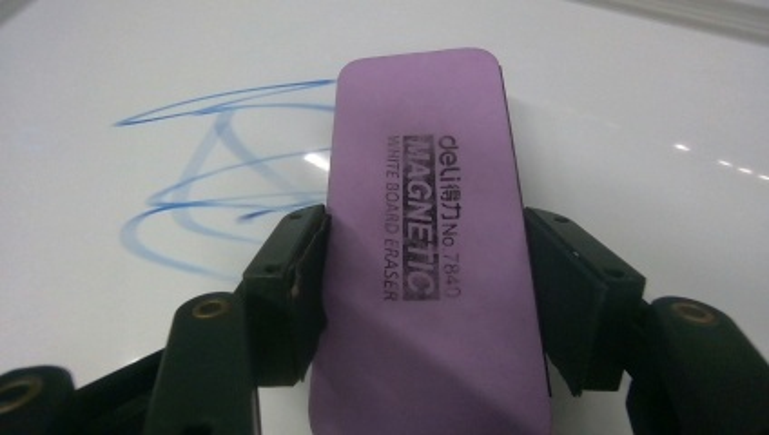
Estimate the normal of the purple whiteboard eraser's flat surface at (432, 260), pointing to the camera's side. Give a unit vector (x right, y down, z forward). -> (-0.14, -0.37, -0.92)
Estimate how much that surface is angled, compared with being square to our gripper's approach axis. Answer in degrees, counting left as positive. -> 11
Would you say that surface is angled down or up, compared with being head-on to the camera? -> up
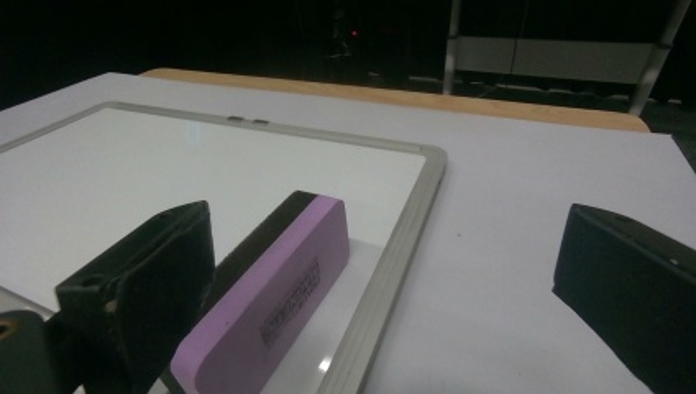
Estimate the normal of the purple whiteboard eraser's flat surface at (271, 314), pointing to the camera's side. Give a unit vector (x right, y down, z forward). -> (0.87, 0.18, -0.45)
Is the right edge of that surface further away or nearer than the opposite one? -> further away
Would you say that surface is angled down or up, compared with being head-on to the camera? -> down
